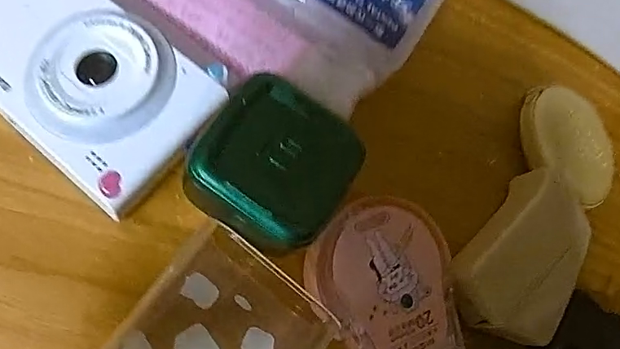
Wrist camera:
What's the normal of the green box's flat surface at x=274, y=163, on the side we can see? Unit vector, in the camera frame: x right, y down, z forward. [0.29, -0.26, -0.92]
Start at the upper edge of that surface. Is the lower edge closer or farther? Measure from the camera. closer
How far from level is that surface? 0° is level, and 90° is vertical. 1°
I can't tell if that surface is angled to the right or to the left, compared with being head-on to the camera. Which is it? to the right
